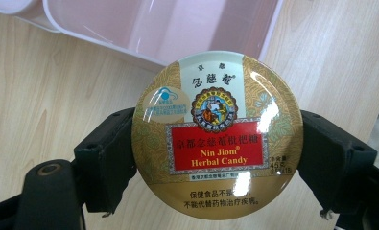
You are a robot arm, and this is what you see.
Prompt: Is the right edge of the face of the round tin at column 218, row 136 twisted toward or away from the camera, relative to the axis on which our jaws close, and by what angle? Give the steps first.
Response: Normal (right, down, forward): x=-0.05, y=0.08, z=-1.00
Line between the fingertips: x=1.00, y=0.00, z=-0.02
Result: 2 deg toward the camera

